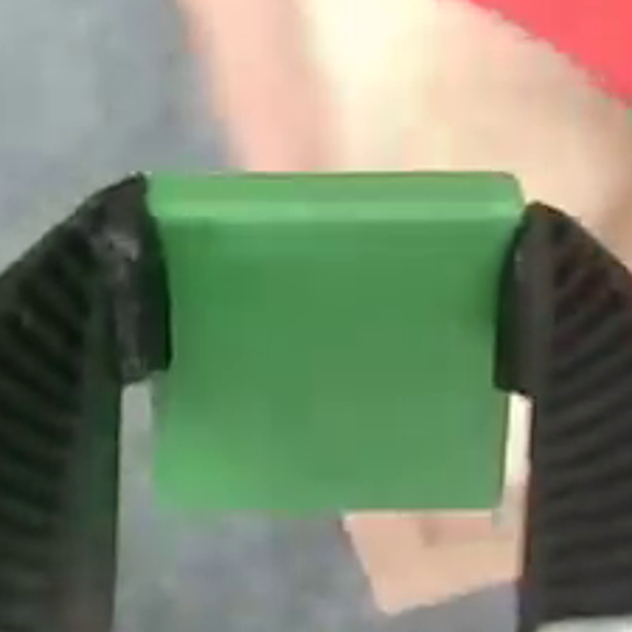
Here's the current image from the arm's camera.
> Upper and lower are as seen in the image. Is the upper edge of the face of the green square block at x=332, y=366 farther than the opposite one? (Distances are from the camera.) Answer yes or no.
No
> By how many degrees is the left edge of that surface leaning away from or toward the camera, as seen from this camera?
2 deg away from the camera
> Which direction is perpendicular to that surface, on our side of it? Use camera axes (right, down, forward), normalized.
x=-0.04, y=0.57, z=-0.82
